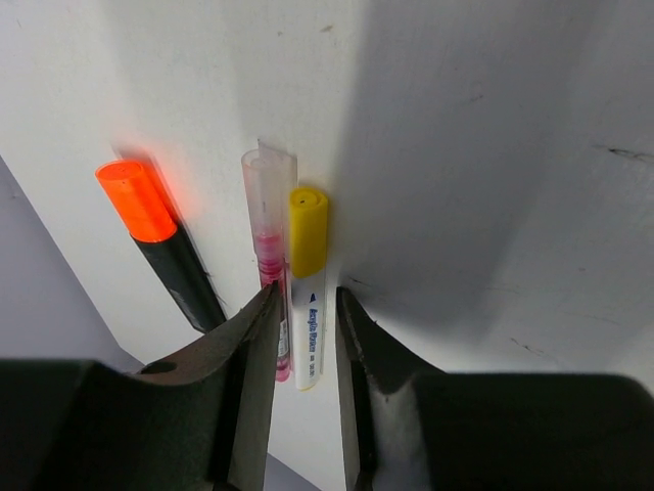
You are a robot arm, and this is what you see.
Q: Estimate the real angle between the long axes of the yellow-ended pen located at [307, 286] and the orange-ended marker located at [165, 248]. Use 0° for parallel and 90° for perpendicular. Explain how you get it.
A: Ends: upper [307, 187]; lower [307, 389]
Axis, lower to upper (right, down, forward): [0.03, -0.71, -0.70]
Other ends: upper [113, 161]; lower [212, 328]
Other axis, lower to upper: [-0.18, -0.75, -0.64]
Result: 13 degrees
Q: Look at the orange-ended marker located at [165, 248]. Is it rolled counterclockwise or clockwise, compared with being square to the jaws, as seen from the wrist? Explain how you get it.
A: Ends: upper [113, 161]; lower [212, 328]
Axis, lower to upper (right, down, forward): [-0.18, -0.75, -0.64]
Fingers: [0.01, -0.77, 0.64]
Result: counterclockwise
